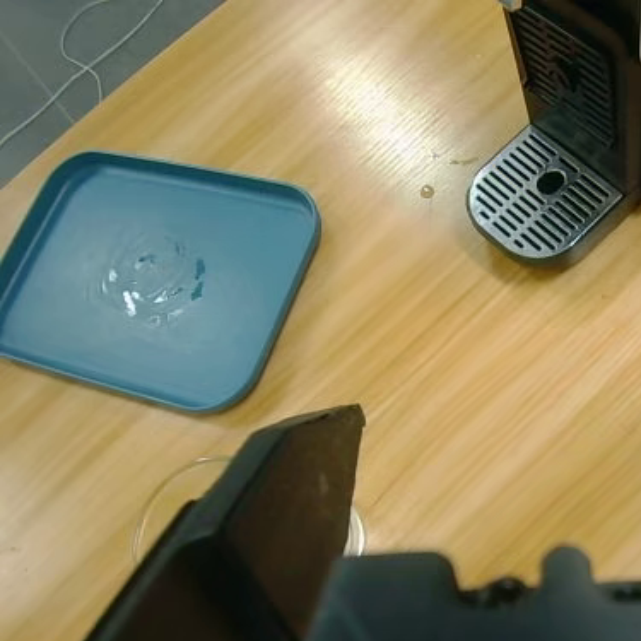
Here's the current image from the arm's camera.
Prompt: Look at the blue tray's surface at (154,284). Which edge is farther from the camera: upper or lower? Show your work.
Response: Normal (right, down, forward): x=-0.46, y=-0.42, z=-0.78
Result: upper

